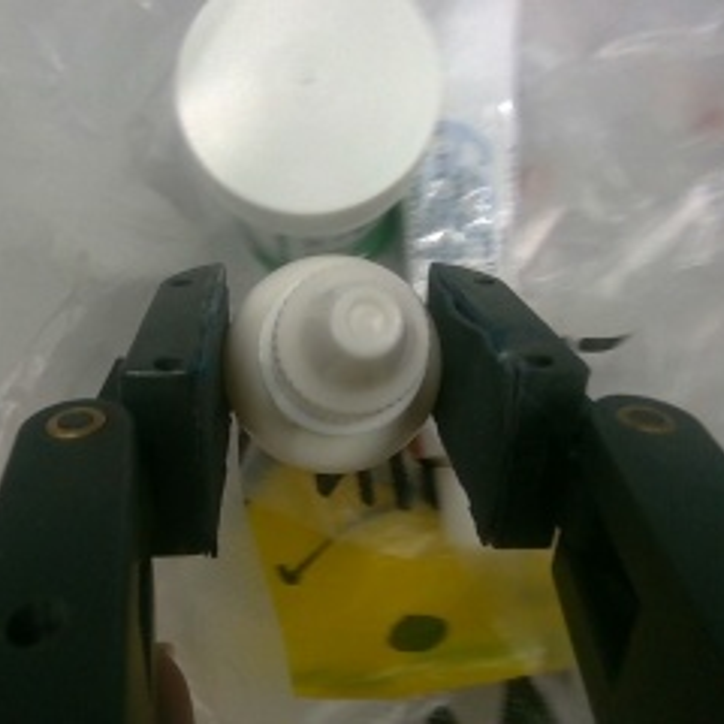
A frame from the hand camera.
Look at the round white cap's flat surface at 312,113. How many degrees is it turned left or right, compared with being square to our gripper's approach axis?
left by 1°
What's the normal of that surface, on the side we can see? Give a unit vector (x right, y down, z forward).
[0.09, -0.07, -0.99]
